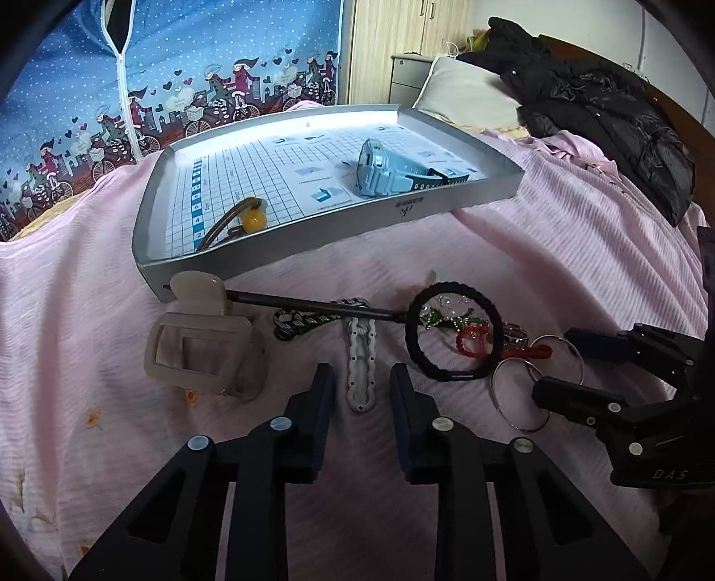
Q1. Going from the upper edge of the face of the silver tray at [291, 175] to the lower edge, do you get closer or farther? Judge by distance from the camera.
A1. closer

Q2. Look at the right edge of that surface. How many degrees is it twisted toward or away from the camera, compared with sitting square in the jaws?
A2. 3° away from the camera

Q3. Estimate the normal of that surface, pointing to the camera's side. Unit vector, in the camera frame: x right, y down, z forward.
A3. [0.07, -0.61, -0.79]

